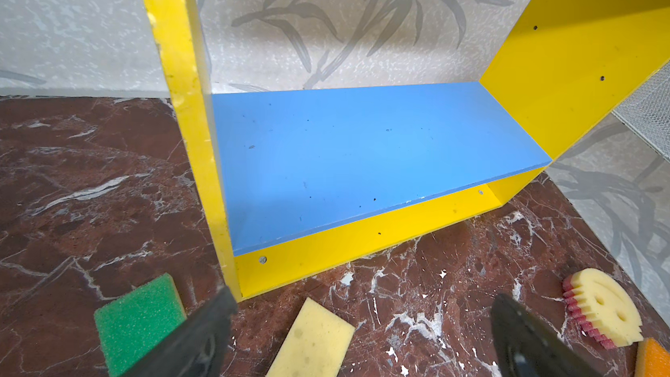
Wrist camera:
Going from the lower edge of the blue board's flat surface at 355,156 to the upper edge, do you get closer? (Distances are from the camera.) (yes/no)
no
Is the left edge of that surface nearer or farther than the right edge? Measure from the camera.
nearer
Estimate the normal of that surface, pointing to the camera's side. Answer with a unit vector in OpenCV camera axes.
[0.18, -0.55, -0.81]
